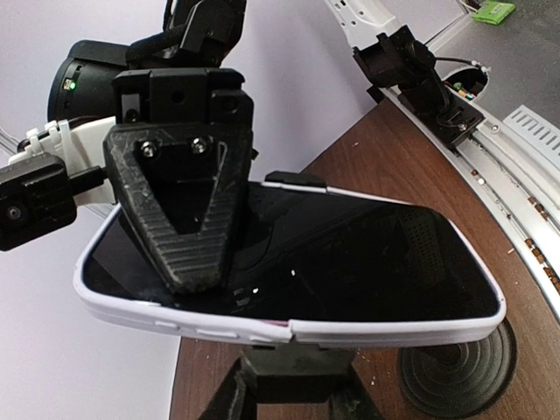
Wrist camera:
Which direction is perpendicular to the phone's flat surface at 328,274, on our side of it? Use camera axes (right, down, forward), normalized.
[0.10, -0.82, -0.56]
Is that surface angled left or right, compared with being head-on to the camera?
Right
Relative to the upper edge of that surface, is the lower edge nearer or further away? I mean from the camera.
Nearer
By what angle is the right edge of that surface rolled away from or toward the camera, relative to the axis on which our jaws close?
7° away
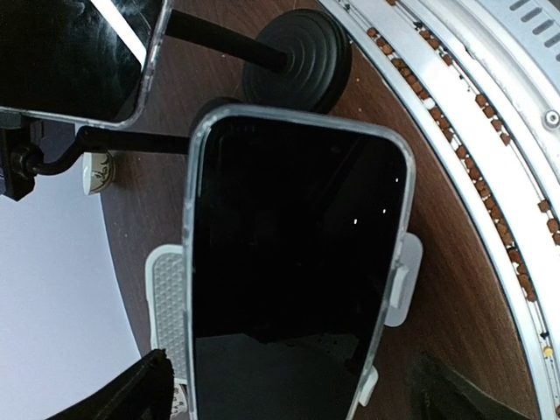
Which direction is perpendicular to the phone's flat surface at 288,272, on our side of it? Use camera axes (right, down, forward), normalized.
[0.11, 0.18, -0.98]
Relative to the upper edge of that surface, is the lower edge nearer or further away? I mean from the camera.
Further away
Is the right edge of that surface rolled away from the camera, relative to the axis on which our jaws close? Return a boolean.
True
